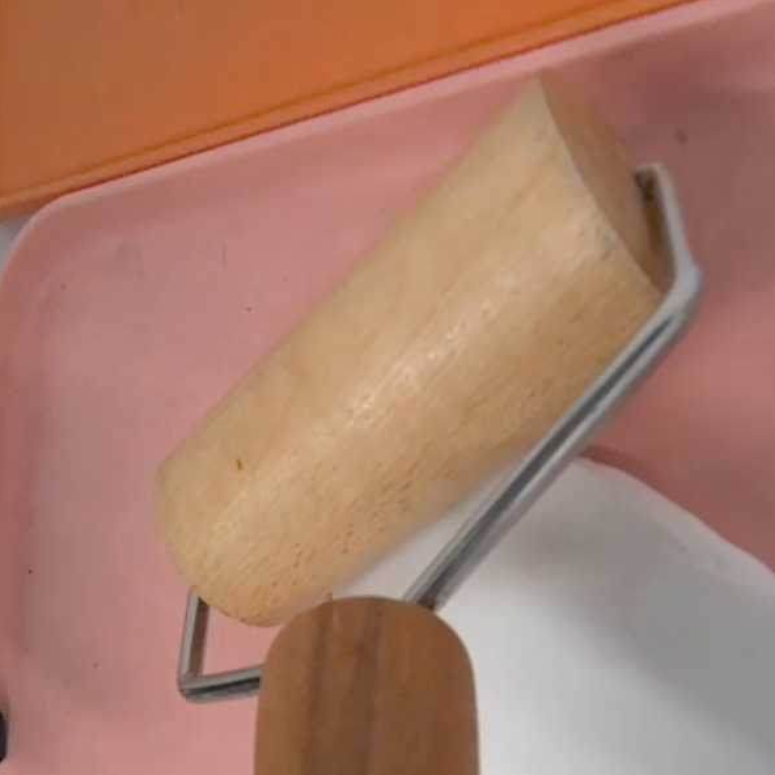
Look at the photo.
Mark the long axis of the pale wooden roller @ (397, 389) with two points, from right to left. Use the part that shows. (631, 164) and (191, 586)
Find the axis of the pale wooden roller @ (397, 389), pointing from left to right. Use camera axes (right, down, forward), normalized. [0.69, -0.60, -0.41]
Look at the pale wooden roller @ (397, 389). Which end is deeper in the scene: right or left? left
